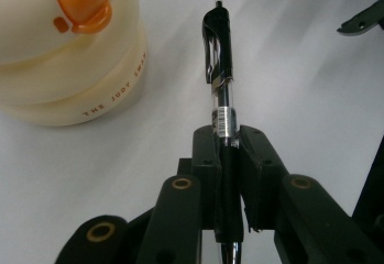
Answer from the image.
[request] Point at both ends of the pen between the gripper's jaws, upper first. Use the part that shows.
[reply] (216,1) and (233,263)
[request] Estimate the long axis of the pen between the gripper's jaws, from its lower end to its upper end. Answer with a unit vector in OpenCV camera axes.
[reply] [-0.01, -0.93, 0.37]
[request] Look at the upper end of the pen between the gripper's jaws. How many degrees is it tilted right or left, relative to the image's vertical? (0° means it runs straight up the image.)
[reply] left by 4 degrees
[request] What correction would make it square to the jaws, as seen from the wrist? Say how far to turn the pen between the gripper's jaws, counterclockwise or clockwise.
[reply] turn it clockwise by 2 degrees
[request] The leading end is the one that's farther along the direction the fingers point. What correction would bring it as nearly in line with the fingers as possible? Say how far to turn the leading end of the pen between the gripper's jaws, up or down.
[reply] turn it down by 51 degrees
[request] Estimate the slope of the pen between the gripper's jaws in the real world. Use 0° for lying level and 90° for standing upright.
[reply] 5 degrees
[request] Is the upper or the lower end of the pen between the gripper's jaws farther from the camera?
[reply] upper
